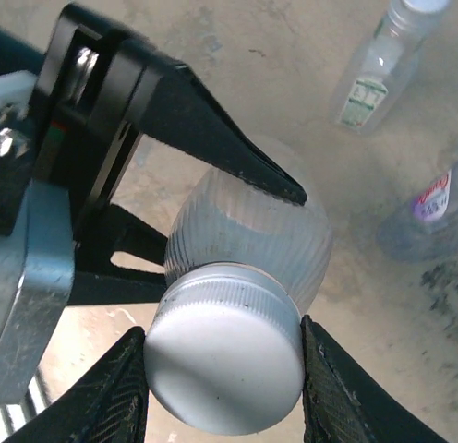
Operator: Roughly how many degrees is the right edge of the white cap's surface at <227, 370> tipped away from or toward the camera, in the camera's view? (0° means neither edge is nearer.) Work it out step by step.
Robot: Normal (right, down, forward): x=-0.08, y=0.28, z=-0.96
Result: 7 deg toward.
